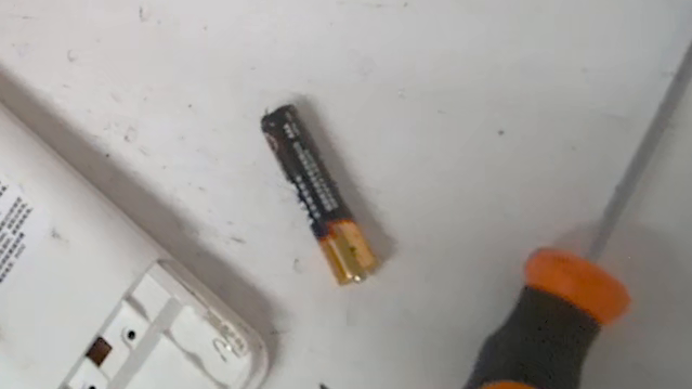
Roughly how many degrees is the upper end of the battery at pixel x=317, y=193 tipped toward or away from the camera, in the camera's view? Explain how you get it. Ends: upper x=273, y=109; lower x=362, y=279
Axis, lower to upper (right, down, forward): [-0.47, -0.85, 0.22]
Result: away by 14 degrees
